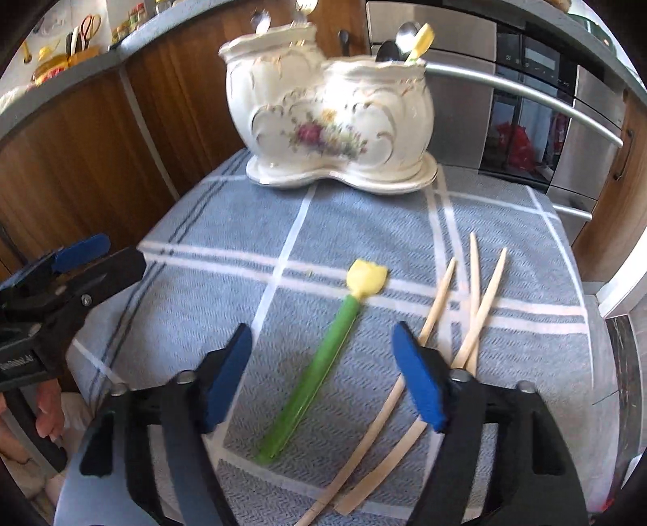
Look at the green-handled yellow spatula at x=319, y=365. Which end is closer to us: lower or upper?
lower
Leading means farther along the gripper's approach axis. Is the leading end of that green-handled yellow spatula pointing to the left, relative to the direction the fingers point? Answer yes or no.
no
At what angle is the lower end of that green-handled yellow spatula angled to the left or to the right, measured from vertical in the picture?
29° left
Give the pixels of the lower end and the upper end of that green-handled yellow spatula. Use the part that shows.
x=260, y=463 and x=373, y=261
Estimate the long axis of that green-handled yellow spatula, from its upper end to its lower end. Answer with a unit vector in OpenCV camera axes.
(-0.46, 0.71, -0.53)
